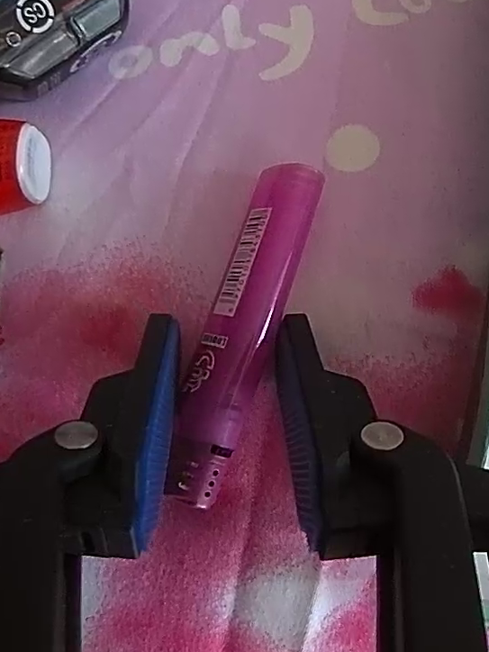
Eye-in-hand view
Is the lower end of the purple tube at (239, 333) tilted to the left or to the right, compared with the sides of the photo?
left
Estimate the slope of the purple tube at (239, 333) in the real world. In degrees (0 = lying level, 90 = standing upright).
2°
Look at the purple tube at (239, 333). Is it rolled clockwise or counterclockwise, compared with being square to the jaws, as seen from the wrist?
CW
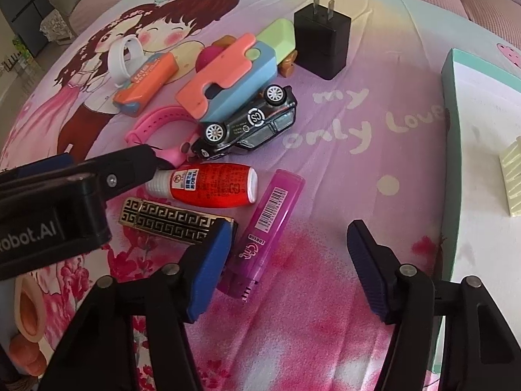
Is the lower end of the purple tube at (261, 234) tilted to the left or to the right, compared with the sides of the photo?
left
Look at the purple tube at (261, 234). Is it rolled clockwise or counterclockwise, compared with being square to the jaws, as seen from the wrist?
CW
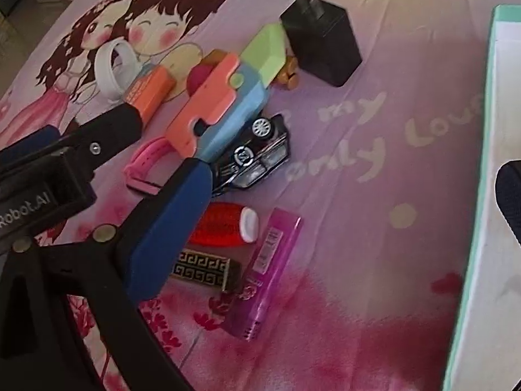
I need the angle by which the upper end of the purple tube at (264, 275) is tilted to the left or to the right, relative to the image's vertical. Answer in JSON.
{"direction": "right", "degrees": 22}
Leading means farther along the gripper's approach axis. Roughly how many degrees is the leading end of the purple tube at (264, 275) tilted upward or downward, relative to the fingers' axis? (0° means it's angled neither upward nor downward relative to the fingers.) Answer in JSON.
{"direction": "up", "degrees": 39}
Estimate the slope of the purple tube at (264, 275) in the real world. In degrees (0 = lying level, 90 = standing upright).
0°
